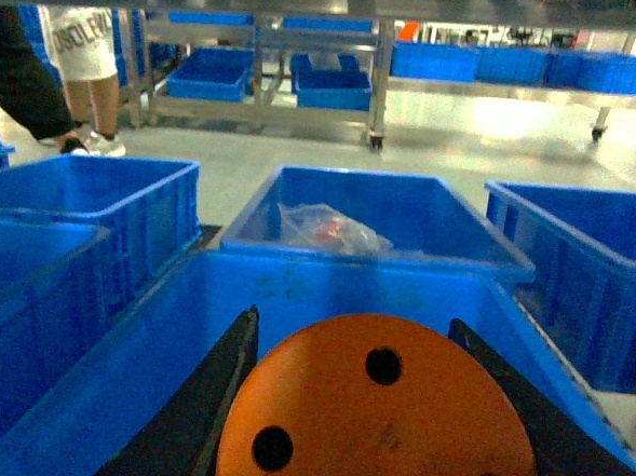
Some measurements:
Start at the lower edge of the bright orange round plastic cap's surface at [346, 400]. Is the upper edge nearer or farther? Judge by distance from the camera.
farther
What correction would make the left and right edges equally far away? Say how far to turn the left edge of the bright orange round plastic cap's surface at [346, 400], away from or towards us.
turn it away from us by 4°
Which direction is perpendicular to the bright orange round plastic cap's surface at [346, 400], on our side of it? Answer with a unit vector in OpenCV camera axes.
x=0.01, y=-0.55, z=-0.83
